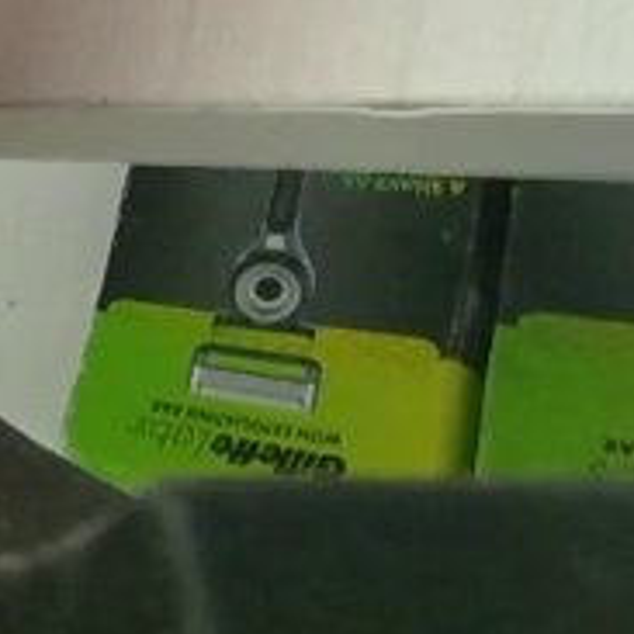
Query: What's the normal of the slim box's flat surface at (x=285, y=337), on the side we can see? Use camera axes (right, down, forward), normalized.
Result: x=-0.34, y=-0.30, z=-0.89
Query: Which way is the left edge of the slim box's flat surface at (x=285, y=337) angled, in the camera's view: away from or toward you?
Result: Away
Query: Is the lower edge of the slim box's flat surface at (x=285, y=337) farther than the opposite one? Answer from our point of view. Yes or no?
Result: No
